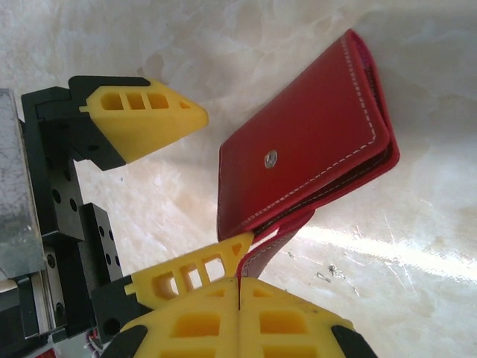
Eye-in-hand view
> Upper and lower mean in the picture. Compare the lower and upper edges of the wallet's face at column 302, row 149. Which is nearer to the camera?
the lower edge
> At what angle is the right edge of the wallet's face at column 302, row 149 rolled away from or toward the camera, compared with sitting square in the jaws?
toward the camera by 55°
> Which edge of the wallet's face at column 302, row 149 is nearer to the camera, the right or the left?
the right edge
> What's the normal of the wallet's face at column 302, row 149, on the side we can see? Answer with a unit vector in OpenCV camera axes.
x=-0.82, y=-0.32, z=-0.47
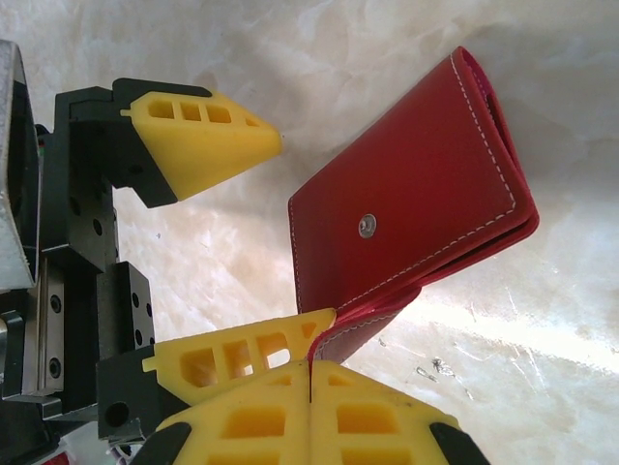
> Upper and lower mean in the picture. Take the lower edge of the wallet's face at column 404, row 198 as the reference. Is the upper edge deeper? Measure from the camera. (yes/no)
yes
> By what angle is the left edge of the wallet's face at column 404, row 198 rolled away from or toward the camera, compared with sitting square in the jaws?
away from the camera by 55°
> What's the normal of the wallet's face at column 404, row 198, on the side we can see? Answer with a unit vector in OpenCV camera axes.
x=-0.82, y=-0.21, z=-0.53
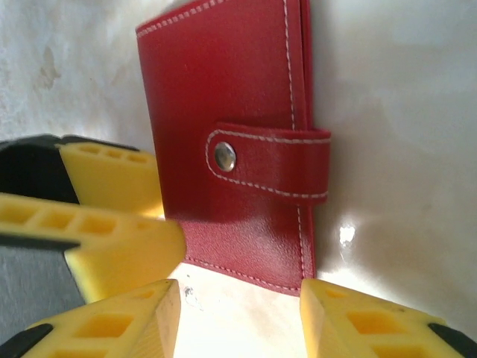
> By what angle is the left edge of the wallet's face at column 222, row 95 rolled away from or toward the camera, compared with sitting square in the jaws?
away from the camera by 36°
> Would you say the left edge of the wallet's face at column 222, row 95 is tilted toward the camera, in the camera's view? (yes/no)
no
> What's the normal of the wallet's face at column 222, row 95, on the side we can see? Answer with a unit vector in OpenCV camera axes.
x=-0.58, y=0.25, z=-0.77
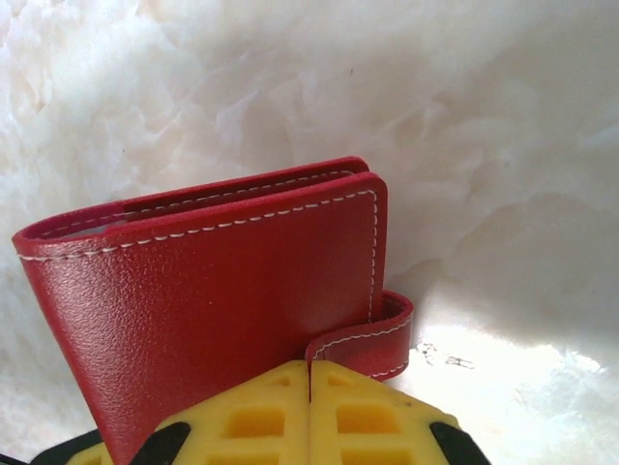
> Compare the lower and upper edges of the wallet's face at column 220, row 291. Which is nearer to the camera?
the upper edge
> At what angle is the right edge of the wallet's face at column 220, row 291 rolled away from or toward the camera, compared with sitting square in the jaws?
away from the camera by 20°
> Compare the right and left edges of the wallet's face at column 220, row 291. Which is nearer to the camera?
the left edge
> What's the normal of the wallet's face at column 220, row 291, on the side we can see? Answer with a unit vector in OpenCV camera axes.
x=0.35, y=0.37, z=-0.86
